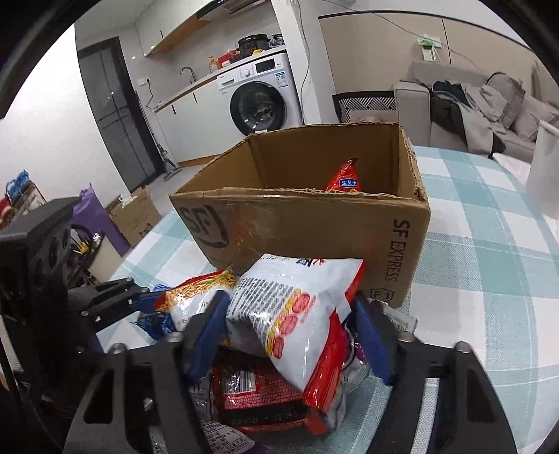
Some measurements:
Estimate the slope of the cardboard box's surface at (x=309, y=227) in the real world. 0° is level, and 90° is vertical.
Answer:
89 degrees.
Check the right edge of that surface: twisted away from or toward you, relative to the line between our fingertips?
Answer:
Toward.
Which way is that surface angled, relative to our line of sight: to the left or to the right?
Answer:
Left.
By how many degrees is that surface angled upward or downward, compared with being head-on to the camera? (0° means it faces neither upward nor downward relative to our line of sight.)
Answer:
44 degrees down.
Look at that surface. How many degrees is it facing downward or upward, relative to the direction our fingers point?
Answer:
34 degrees down.
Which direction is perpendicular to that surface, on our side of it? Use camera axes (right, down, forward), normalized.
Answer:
[-0.39, 0.66, -0.64]
